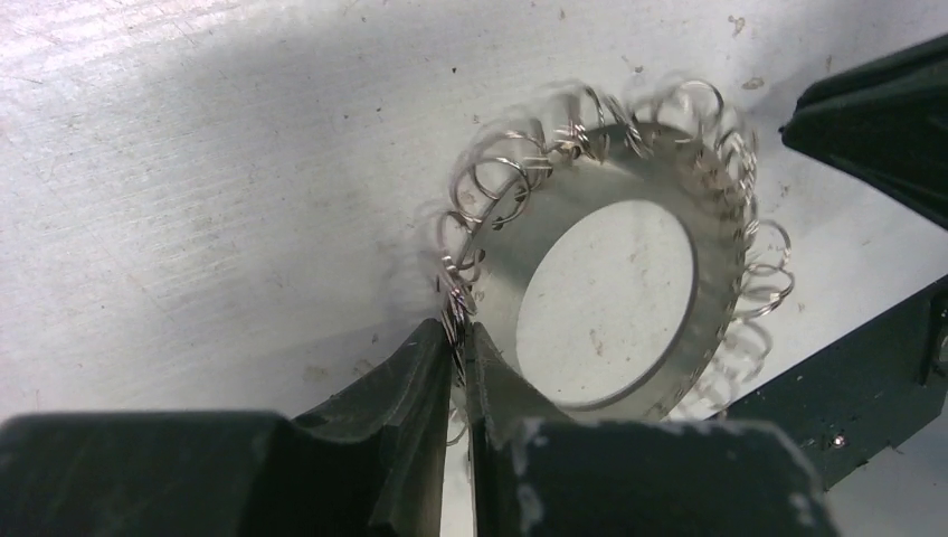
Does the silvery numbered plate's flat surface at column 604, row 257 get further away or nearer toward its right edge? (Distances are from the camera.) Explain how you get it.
Normal (right, down, forward): (0.40, 0.33, -0.85)
Result: further away
